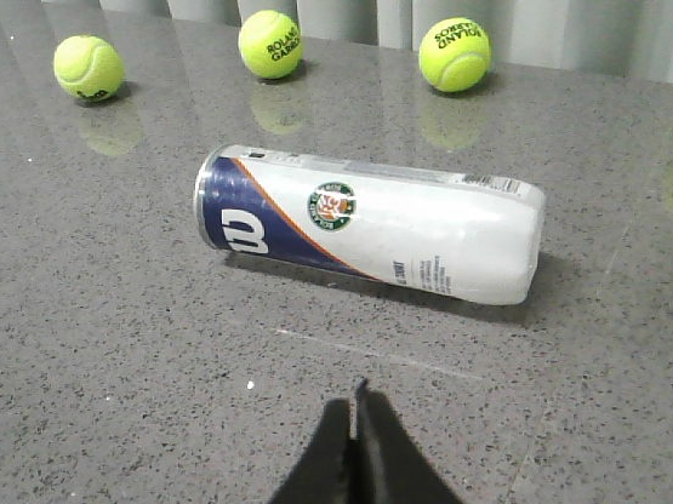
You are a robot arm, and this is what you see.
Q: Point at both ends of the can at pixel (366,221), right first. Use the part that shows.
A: (540,251) and (194,190)
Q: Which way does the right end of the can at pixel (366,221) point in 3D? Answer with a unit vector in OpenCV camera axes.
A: (0.92, 0.18, -0.35)
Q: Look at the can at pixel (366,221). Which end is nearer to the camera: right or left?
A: The right end.
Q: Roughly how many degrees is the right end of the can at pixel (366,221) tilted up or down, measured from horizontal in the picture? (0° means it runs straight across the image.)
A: 10° down.
